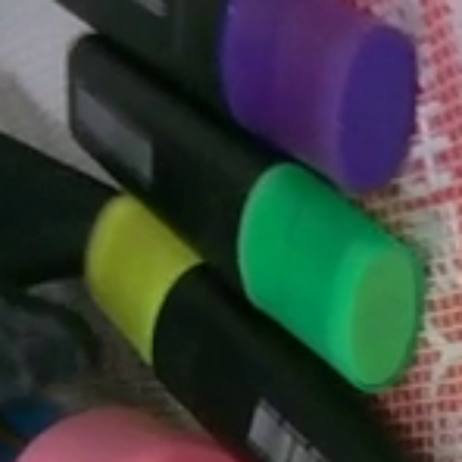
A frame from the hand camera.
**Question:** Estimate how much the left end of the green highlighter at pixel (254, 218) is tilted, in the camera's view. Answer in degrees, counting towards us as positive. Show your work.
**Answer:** Ends: left (59, 66); right (421, 349)
Axis, right to left (right, down, forward): [-0.48, -0.38, 0.80]
Result: -54

